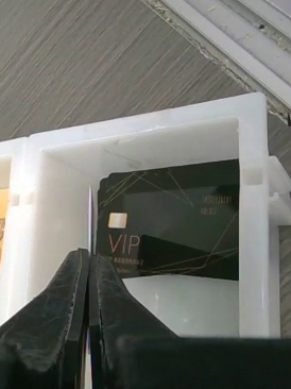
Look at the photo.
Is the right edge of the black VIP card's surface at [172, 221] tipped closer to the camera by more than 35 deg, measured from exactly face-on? No
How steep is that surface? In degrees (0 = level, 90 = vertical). 1 deg
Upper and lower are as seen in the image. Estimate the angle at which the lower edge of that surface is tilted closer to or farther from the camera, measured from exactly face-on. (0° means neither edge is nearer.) Closer by 12 deg
